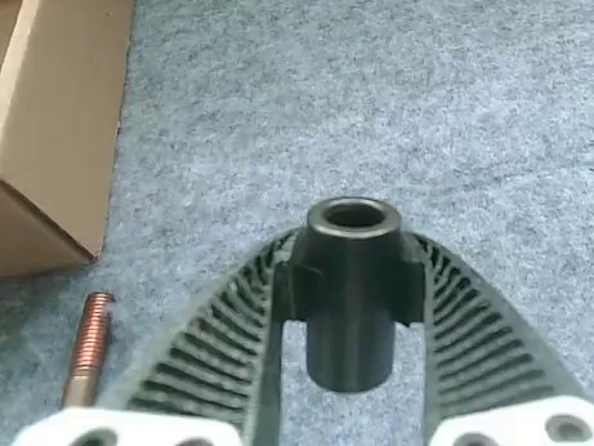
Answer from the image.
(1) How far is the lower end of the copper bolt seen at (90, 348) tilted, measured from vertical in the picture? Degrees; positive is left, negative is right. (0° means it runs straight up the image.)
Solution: 11
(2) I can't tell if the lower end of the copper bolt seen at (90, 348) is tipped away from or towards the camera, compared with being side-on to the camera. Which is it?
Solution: towards the camera
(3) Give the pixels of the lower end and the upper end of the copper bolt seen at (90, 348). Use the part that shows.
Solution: (78, 407) and (101, 292)
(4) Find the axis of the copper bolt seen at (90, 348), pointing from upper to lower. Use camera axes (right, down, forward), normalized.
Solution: [0.02, 0.85, -0.52]
